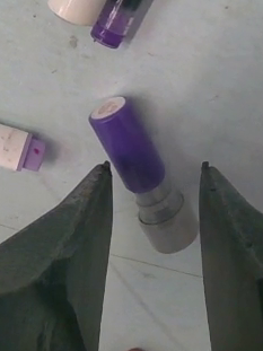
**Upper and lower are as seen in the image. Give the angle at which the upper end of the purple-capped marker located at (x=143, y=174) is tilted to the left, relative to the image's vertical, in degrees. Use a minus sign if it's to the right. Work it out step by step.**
Ends: upper (x=103, y=102); lower (x=184, y=247)
Result: 29

